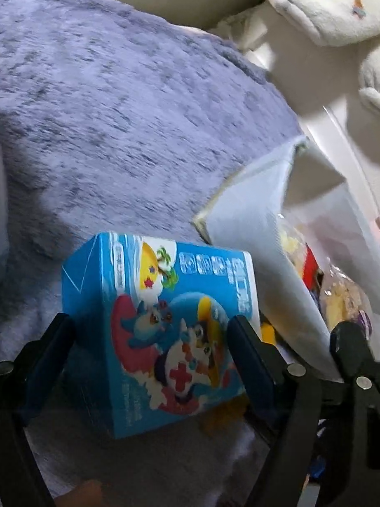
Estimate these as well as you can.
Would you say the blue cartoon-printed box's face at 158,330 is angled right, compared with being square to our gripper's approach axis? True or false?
True.
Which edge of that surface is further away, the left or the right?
The right edge.
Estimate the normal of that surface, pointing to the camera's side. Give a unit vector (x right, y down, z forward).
[0.63, -0.21, -0.75]
